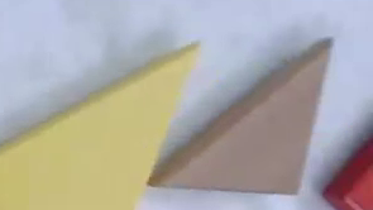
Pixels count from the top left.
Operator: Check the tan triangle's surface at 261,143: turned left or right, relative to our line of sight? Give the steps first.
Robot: Normal (right, down, forward): (0.33, -0.01, -0.94)
Result: right
